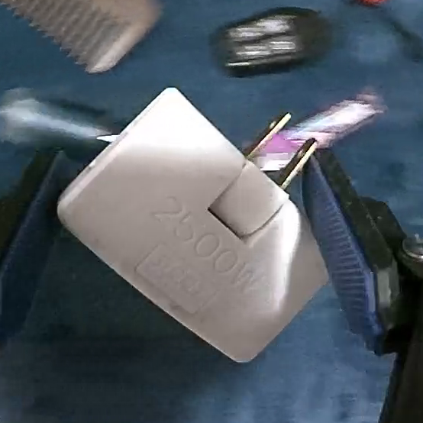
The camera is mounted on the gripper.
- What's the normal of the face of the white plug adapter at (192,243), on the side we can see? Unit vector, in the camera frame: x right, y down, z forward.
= x=0.20, y=0.16, z=-0.97
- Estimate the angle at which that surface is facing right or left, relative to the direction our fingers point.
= 9° right
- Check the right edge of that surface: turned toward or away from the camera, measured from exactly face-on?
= away from the camera
